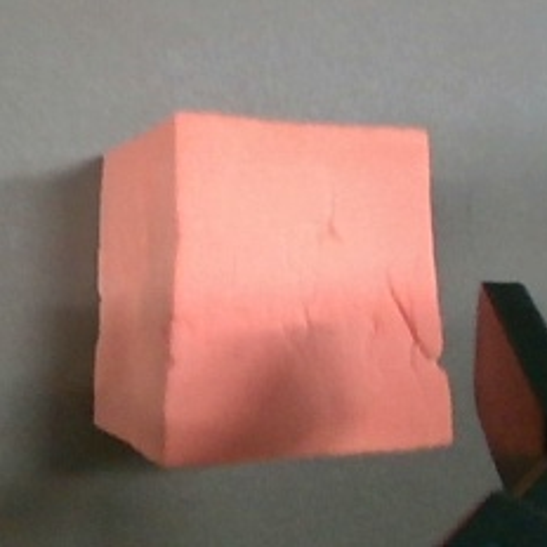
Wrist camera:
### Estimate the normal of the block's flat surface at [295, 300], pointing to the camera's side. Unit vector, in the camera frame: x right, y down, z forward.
(0.36, -0.05, -0.93)

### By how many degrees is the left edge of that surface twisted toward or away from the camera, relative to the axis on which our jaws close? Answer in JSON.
{"direction": "toward", "degrees": 21}

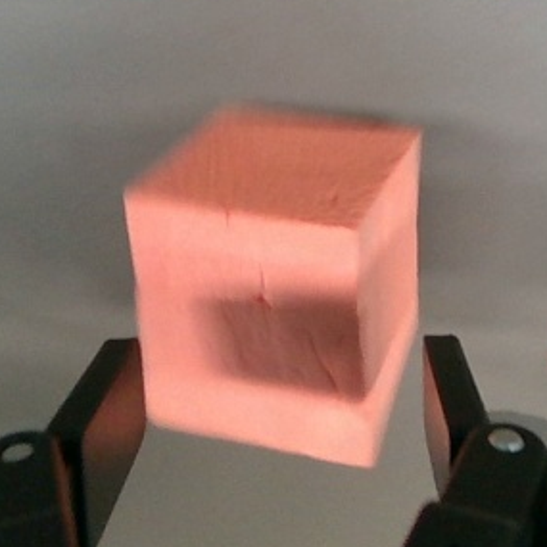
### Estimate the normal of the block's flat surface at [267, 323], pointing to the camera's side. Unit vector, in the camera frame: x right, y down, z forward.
(-0.25, 0.45, -0.85)

